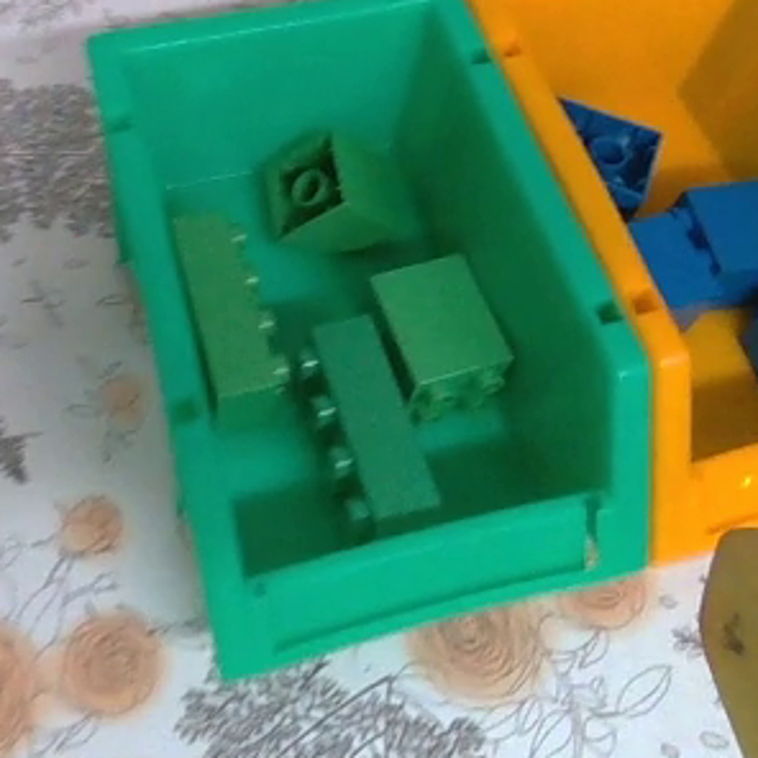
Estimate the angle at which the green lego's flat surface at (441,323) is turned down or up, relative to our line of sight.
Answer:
up by 26 degrees
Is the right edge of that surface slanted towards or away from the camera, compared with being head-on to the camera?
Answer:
away
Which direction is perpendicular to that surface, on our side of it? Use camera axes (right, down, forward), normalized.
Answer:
x=0.15, y=-0.38, z=-0.91
